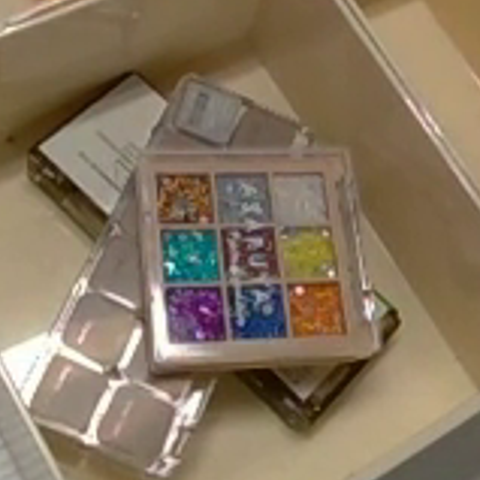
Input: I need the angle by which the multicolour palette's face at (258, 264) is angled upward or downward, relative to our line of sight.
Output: Upward by 23°.
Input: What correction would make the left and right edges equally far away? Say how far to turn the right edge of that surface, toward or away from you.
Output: Turn it toward me by 14°.
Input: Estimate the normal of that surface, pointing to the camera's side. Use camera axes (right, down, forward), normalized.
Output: x=0.21, y=-0.40, z=-0.89
